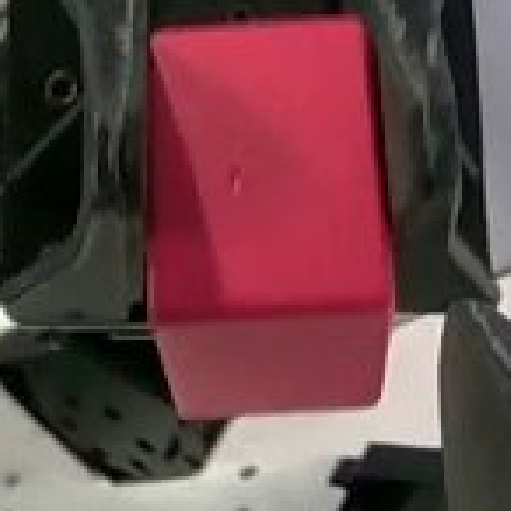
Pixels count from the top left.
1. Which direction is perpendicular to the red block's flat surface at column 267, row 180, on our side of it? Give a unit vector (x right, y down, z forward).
(0.00, -0.34, -0.94)
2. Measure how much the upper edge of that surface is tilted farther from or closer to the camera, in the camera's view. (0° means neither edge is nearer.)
23° farther
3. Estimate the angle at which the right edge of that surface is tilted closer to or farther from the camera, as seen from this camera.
1° farther
